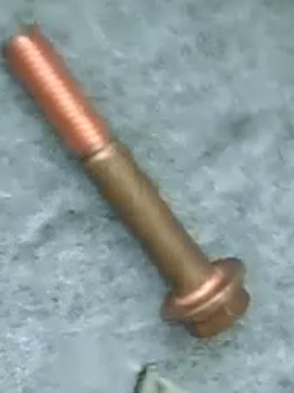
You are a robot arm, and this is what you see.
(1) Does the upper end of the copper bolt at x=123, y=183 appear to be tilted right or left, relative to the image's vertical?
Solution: left
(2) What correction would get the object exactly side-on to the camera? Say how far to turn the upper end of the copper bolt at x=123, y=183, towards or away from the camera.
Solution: turn it away from the camera by 12 degrees
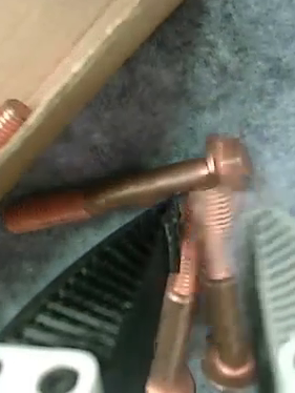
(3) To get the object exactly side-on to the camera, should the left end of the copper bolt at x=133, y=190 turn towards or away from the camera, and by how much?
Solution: turn it towards the camera by 24 degrees
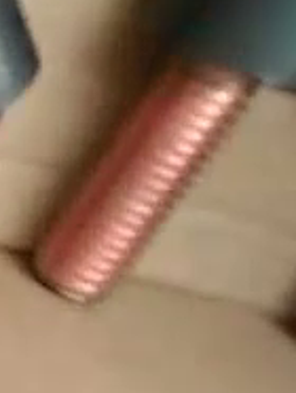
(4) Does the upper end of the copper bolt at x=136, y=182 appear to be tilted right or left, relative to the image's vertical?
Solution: right
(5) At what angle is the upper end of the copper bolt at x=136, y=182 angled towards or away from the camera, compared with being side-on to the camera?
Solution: towards by 8 degrees
